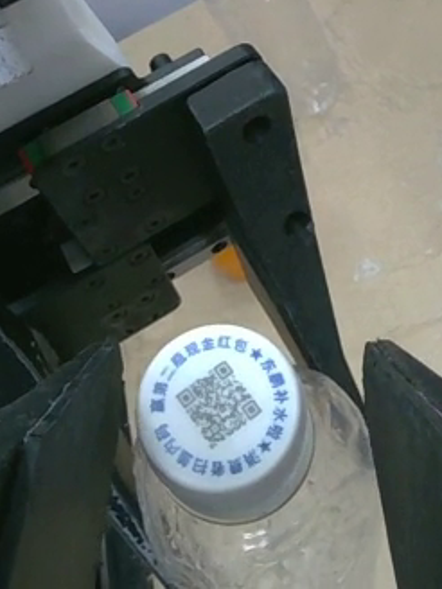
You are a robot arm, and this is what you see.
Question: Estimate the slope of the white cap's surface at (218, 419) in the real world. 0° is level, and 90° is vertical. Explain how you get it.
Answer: Normal (right, down, forward): [-0.11, -0.29, -0.95]
Up: [-0.42, -0.42, -0.80]
Result: 21 degrees.

